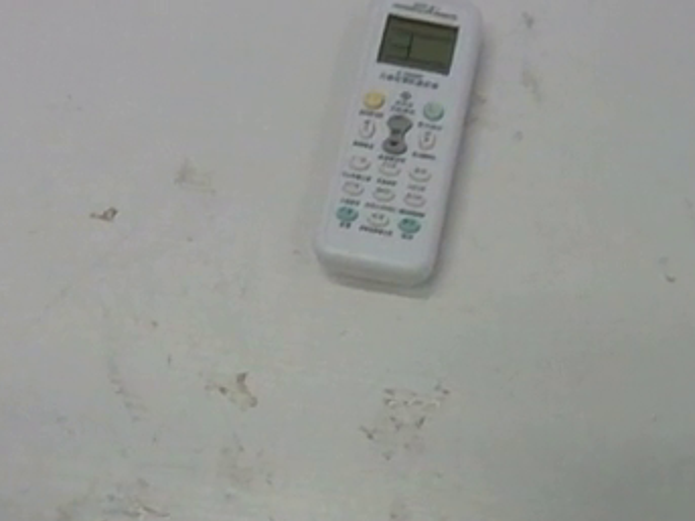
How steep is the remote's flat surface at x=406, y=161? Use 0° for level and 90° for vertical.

1°

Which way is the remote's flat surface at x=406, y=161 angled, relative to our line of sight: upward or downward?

up

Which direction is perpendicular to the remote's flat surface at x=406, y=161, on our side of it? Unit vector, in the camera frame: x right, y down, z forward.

[-0.08, -0.45, -0.89]

